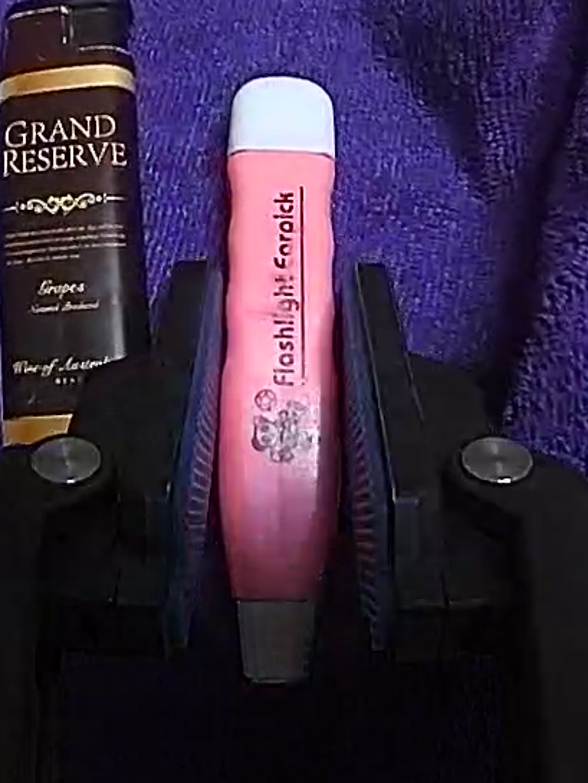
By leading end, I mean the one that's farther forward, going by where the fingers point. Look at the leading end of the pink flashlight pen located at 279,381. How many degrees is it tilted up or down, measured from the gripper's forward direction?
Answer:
45° up
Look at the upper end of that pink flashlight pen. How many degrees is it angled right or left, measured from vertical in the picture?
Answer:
1° right
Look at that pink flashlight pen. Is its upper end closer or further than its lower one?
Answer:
Further
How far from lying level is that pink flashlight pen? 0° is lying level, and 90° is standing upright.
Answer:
1°
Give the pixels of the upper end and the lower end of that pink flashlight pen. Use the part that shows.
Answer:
282,76 and 275,682
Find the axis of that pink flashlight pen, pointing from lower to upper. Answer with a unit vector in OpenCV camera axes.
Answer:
[0.01, -0.99, 0.16]
